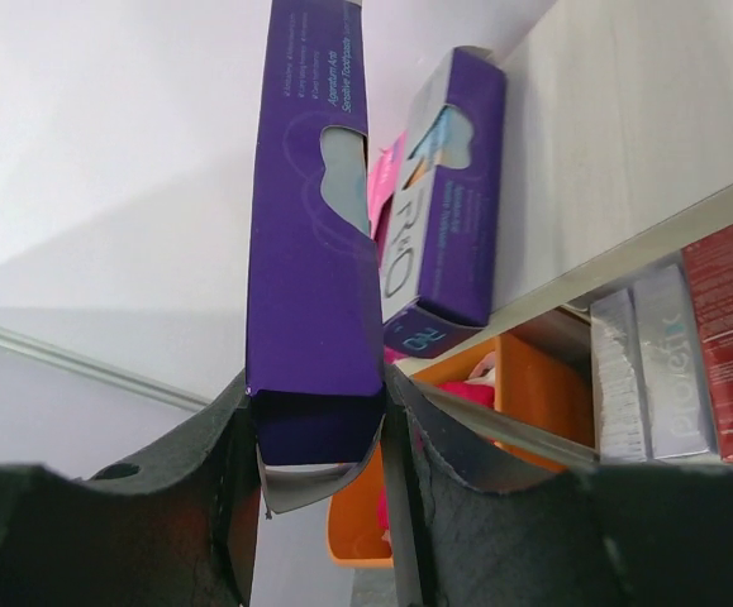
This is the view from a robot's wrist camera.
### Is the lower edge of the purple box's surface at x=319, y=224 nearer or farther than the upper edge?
Nearer

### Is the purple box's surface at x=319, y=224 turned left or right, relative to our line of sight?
Right

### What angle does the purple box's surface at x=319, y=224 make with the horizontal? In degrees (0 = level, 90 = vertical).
75°

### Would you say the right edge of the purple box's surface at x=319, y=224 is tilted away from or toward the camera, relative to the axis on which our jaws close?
Away from the camera

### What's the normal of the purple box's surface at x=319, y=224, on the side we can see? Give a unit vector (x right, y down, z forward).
[0.22, -0.49, -0.84]

